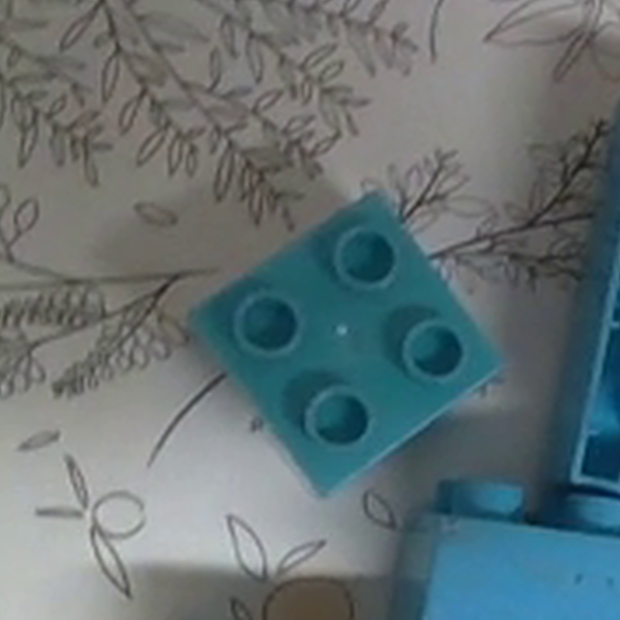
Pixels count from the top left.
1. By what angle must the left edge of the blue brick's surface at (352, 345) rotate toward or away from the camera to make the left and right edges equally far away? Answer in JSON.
{"turn": "away", "degrees": 7}
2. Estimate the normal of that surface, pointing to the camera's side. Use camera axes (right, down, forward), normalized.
(0.09, -0.13, -0.99)
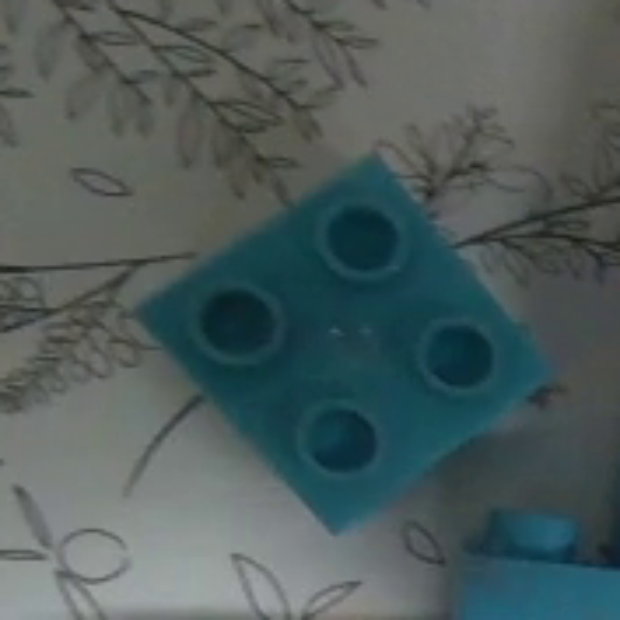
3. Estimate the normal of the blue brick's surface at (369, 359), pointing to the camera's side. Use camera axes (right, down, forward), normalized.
(-0.05, -0.13, -0.99)
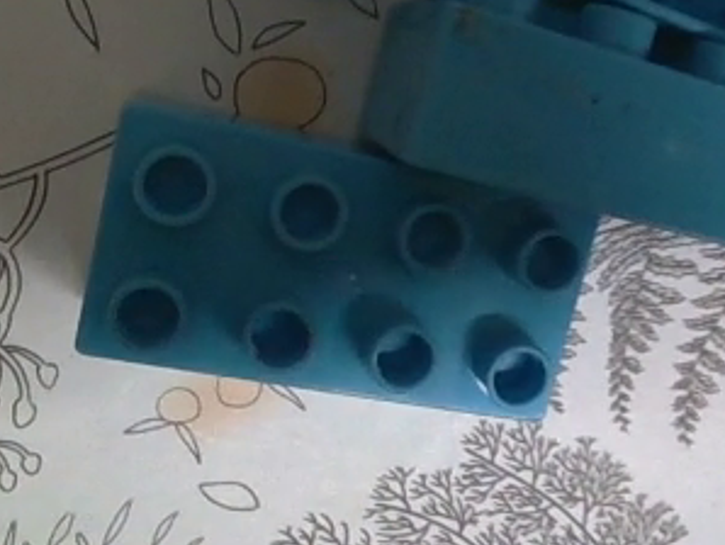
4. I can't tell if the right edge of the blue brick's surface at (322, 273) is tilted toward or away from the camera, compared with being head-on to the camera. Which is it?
away
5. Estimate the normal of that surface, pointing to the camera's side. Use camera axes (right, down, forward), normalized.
(0.20, 0.24, -0.95)
